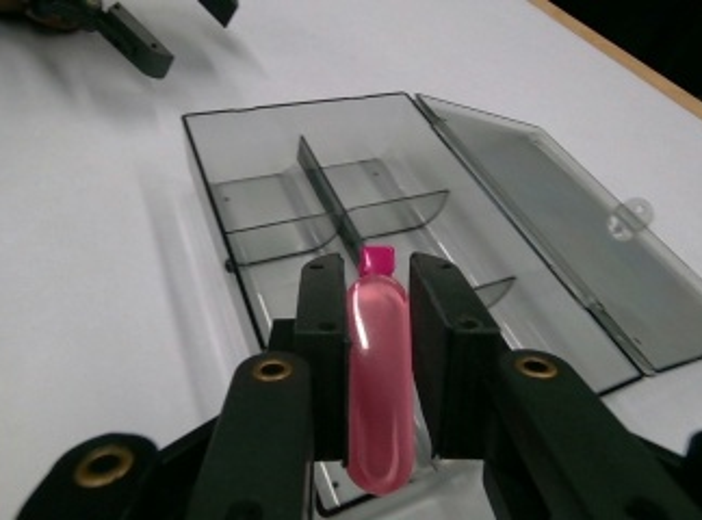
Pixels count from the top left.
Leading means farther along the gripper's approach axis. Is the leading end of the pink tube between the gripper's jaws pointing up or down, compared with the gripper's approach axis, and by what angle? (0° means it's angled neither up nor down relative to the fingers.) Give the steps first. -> Ends: upper (x=375, y=247); lower (x=383, y=495)
Axis, lower to upper (right, down, forward): x=0.00, y=-0.90, z=0.44
Fingers: x=-0.03, y=-0.31, z=0.95
Result: 46° up
